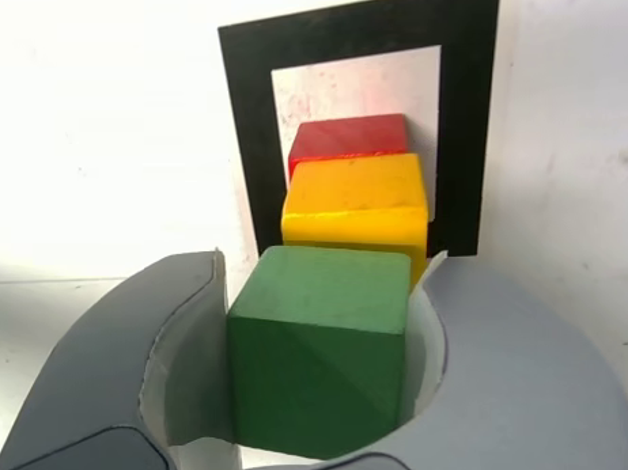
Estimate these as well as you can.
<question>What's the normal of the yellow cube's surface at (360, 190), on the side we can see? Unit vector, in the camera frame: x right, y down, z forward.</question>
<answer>x=-0.11, y=-0.86, z=-0.50</answer>
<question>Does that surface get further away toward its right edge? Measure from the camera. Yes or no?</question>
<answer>No.</answer>
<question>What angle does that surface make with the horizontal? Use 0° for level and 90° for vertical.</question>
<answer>89 degrees.</answer>
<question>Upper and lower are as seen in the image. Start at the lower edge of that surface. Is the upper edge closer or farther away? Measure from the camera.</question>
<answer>Farther away.</answer>
